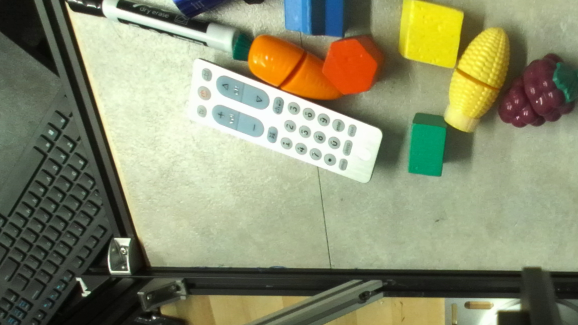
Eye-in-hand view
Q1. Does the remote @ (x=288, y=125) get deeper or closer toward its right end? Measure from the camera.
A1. Closer.

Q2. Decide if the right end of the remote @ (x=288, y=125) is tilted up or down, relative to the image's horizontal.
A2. Down.

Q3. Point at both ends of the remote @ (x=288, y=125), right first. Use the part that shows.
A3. (x=376, y=161) and (x=187, y=84)

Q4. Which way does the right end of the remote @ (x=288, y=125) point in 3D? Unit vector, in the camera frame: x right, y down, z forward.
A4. [0.91, 0.35, -0.22]

